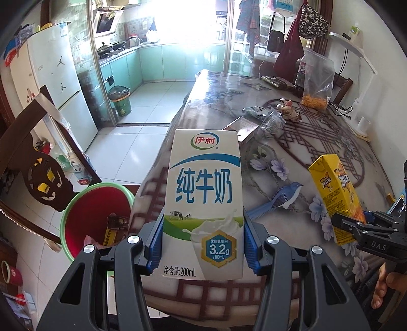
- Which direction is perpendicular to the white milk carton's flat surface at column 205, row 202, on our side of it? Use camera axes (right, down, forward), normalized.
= (-0.02, -0.46, -0.89)
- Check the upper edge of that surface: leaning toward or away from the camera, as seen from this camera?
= away
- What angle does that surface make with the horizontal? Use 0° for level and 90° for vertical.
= 12°
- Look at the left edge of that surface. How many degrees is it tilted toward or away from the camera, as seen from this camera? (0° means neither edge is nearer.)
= 0°
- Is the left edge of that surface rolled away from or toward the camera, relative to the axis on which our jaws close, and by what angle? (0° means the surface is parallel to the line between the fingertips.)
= away by 2°
